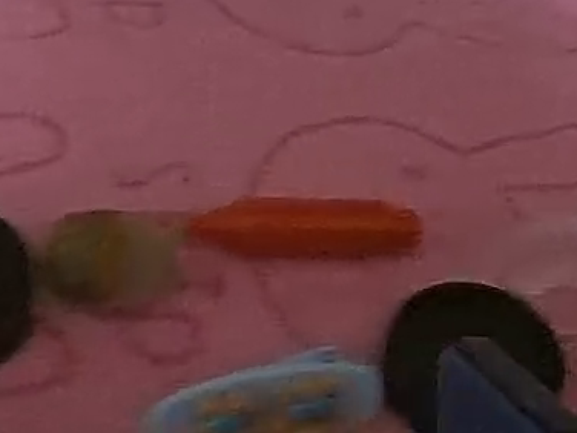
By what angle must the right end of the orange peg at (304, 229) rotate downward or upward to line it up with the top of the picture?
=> Turn it 1 deg up.
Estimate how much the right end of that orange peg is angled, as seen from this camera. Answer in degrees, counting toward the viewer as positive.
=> -13
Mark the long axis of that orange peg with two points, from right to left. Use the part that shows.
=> (421, 230) and (187, 227)
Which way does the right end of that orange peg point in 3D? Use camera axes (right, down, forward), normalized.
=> (0.98, 0.02, 0.20)
